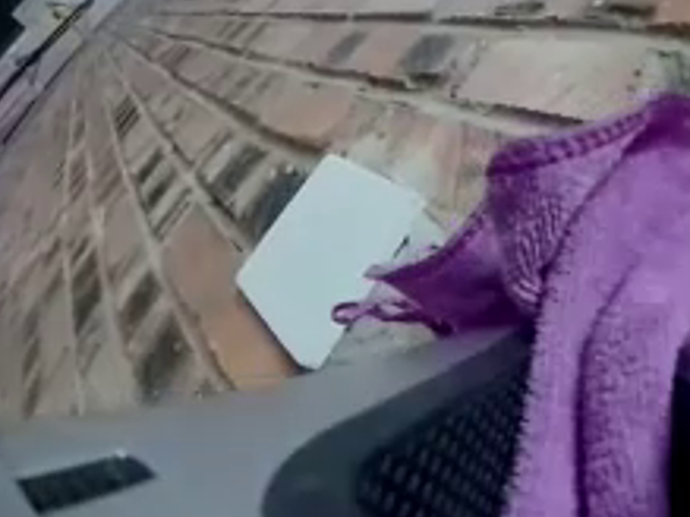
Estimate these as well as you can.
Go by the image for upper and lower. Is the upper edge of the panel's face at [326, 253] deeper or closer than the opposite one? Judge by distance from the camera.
Deeper
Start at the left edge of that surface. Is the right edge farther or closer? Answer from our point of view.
Closer
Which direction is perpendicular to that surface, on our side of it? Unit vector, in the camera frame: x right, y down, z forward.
x=-0.66, y=-0.43, z=-0.62
